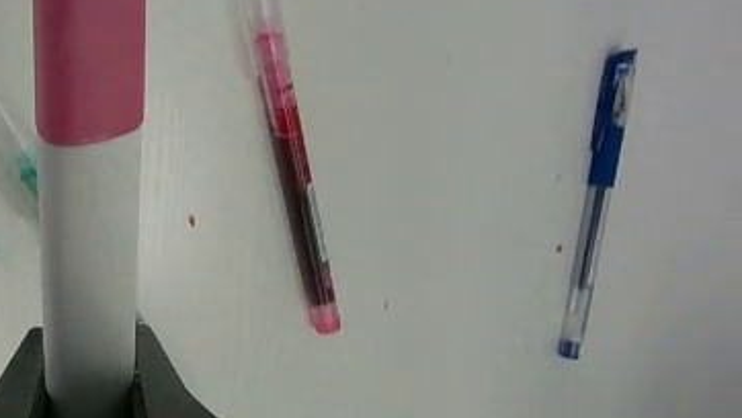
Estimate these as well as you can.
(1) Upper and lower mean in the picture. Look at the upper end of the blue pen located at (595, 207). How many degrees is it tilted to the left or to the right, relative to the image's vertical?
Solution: 10° right
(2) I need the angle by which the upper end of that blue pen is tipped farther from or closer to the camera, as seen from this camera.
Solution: 5° closer
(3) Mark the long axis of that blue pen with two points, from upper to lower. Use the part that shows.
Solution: (623, 49) and (568, 358)
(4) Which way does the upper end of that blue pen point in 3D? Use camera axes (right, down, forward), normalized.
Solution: x=0.11, y=-0.99, z=-0.12
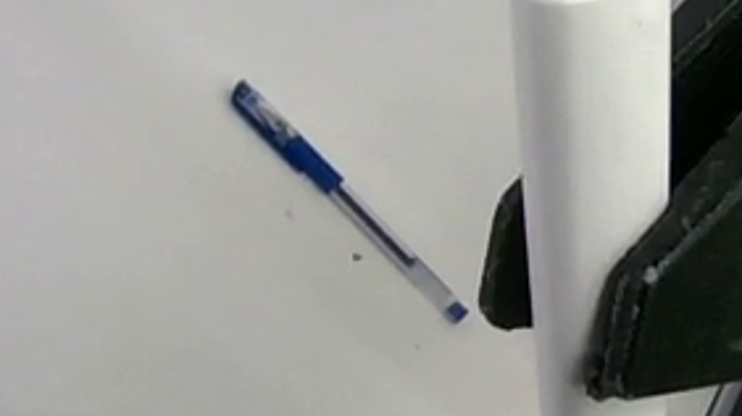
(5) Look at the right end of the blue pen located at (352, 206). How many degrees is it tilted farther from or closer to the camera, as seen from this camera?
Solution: 6° closer
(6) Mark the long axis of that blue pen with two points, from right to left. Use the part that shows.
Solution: (463, 317) and (232, 87)
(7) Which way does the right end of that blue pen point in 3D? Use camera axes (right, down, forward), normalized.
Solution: x=0.70, y=0.71, z=-0.09
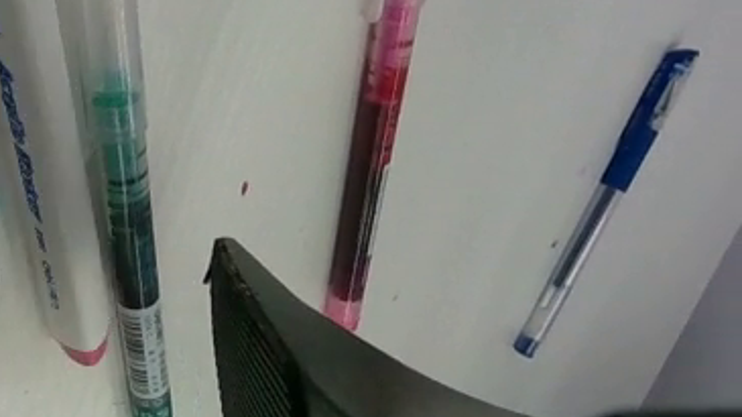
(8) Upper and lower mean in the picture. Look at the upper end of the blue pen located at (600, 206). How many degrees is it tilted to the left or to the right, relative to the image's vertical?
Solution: 28° right
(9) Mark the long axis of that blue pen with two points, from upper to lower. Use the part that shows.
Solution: (685, 47) and (522, 355)
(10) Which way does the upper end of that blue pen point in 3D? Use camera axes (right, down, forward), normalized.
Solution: x=0.38, y=-0.89, z=-0.23
